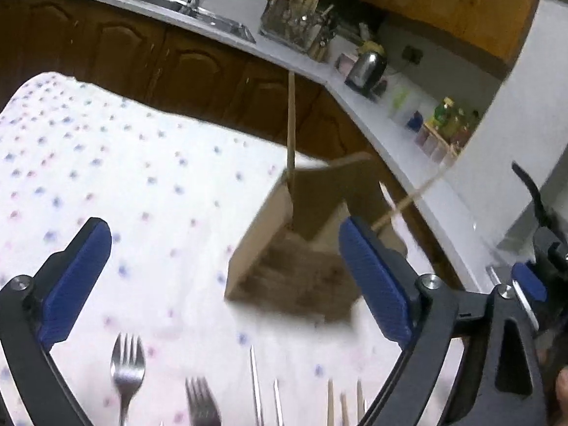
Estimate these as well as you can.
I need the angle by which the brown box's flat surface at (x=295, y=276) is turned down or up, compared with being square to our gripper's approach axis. 12 deg down.
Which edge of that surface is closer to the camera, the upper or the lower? The upper edge.
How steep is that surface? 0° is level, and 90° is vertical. 88 deg.
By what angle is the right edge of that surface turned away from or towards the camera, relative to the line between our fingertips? 6 deg towards the camera.
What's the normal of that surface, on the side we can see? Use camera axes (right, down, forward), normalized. [0.07, 0.66, -0.75]
